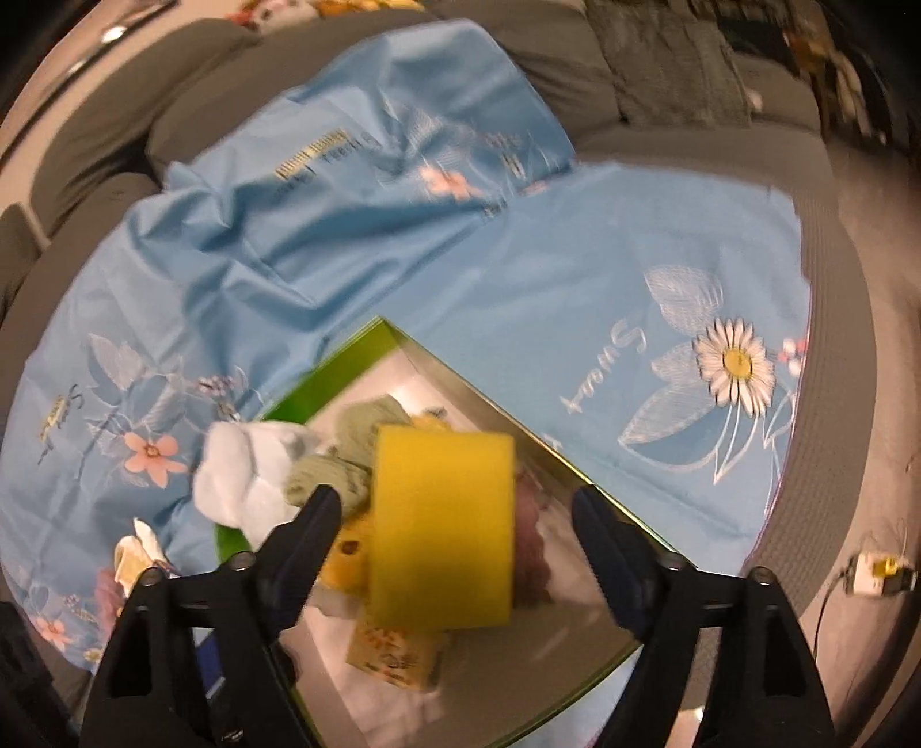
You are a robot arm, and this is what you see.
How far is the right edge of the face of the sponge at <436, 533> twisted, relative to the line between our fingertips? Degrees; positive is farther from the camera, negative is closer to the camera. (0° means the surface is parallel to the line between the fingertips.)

2

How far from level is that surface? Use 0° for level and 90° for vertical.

36°

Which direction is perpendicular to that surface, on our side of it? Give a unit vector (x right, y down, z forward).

x=0.05, y=-0.33, z=-0.94

